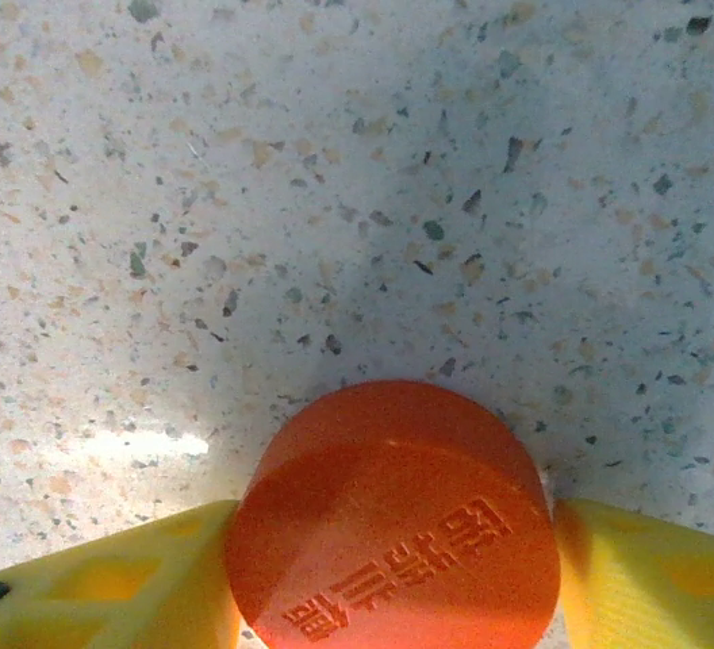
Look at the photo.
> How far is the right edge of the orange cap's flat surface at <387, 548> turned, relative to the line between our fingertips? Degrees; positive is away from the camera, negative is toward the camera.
-2
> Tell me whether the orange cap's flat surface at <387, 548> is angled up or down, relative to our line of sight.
Down
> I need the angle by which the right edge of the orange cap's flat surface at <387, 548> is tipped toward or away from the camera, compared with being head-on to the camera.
4° toward
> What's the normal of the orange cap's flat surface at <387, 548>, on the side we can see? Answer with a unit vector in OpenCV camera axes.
x=-0.10, y=0.33, z=-0.94
